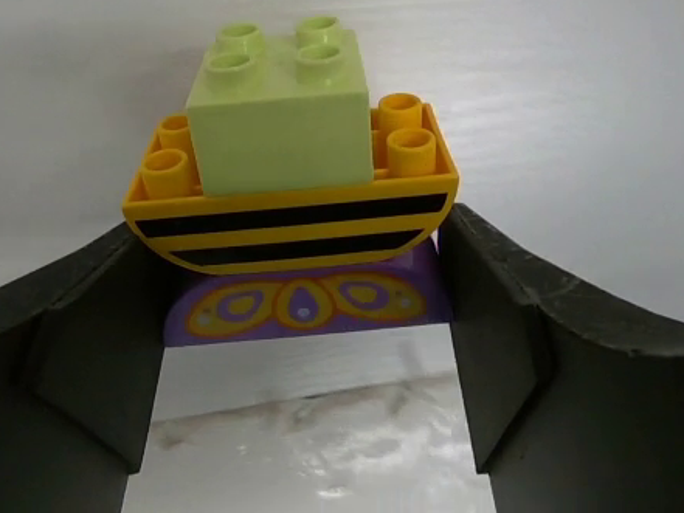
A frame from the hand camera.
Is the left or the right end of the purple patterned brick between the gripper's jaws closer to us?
right
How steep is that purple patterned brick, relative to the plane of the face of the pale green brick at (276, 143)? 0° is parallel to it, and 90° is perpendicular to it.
1 degree
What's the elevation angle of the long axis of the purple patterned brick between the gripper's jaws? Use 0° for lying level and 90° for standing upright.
12 degrees
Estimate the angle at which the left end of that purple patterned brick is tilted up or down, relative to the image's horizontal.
5 degrees down
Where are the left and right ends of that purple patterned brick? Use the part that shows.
(163, 316) and (446, 290)
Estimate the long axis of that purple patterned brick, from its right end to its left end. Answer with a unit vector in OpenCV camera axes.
(-0.99, 0.10, 0.08)
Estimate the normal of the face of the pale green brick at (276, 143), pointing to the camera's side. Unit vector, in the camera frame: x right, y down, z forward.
(-0.01, 0.68, -0.73)
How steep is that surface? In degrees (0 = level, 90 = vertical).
17 degrees
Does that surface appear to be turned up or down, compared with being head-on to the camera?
down
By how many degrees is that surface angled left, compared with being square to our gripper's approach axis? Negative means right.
2
